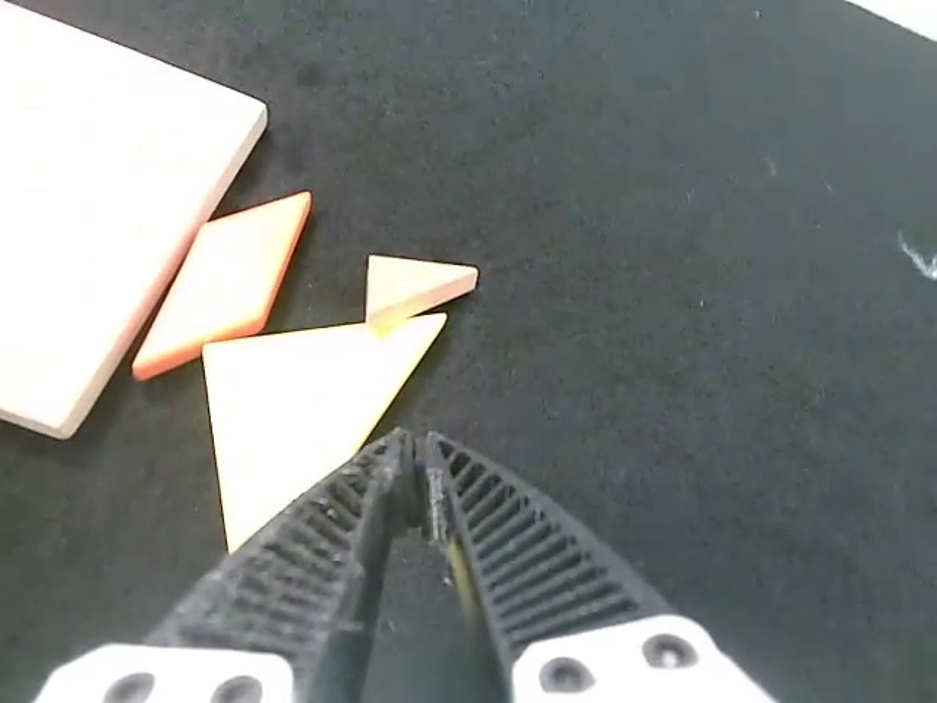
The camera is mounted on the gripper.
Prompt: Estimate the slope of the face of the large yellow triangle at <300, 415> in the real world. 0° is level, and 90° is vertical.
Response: 1 deg

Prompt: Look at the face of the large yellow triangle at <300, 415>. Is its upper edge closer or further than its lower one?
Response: further

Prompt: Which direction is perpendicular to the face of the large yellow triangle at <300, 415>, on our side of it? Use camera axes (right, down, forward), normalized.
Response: [0.27, -0.41, -0.87]

